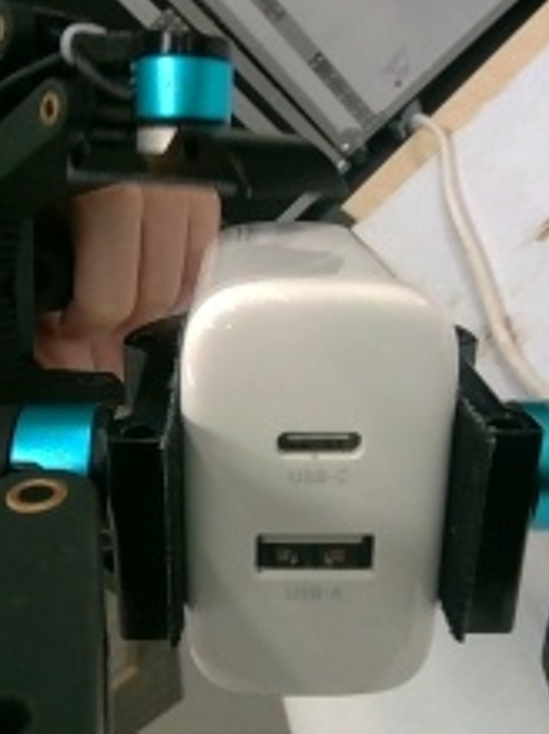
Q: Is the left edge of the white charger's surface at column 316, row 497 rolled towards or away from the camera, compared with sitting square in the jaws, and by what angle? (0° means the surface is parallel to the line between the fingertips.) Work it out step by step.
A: Normal (right, down, forward): x=0.09, y=0.28, z=-0.96
Line between the fingertips: x=1.00, y=0.00, z=0.09
Result: 0°
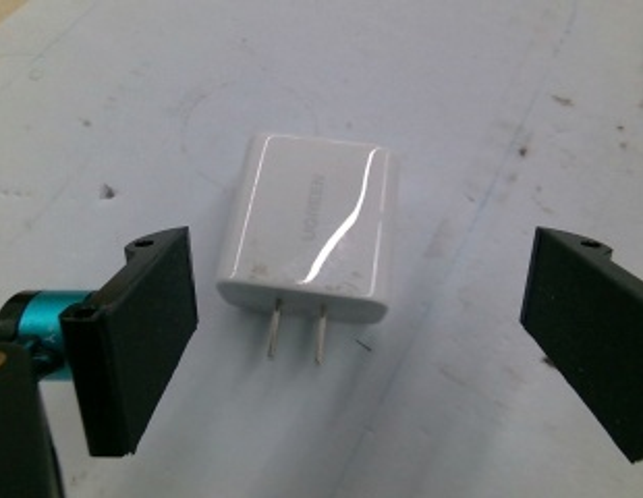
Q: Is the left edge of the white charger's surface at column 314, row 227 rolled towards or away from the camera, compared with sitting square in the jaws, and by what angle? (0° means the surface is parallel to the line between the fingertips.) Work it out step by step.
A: Normal (right, down, forward): x=0.03, y=-0.37, z=-0.93
Line between the fingertips: x=1.00, y=0.00, z=0.00
Result: 2° towards the camera
